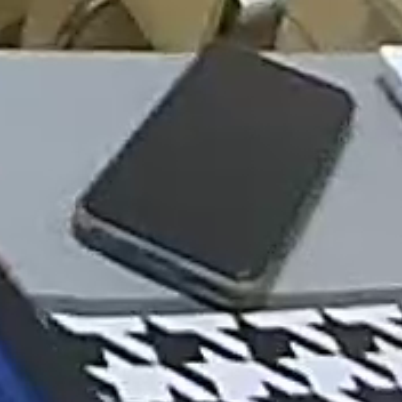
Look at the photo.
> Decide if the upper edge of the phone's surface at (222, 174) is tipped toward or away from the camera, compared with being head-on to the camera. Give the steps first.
Normal (right, down, forward): x=0.28, y=-0.79, z=-0.54
Result: away
